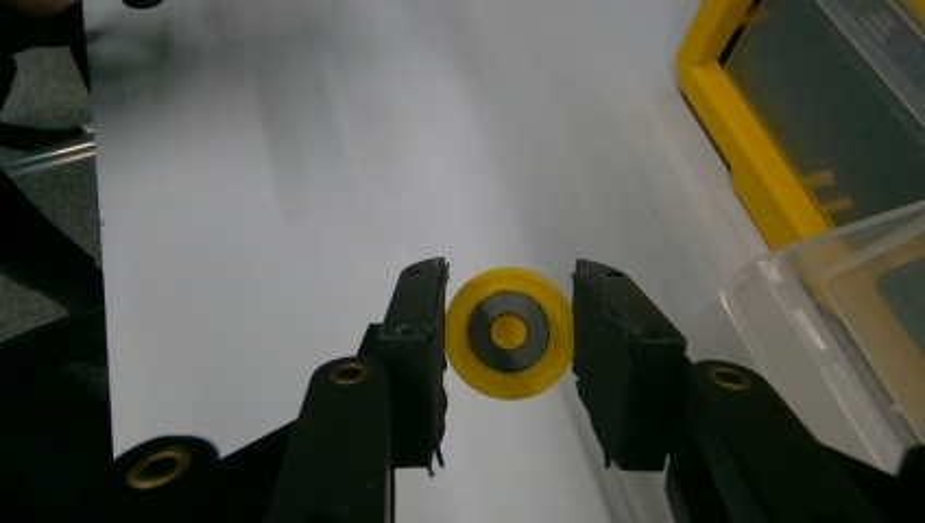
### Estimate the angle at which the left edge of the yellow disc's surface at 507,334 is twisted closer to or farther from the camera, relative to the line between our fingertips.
Farther from the camera by 6°.

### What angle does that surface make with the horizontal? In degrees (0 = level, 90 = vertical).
18°.

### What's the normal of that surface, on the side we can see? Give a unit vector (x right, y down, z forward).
x=-0.09, y=-0.06, z=-0.99

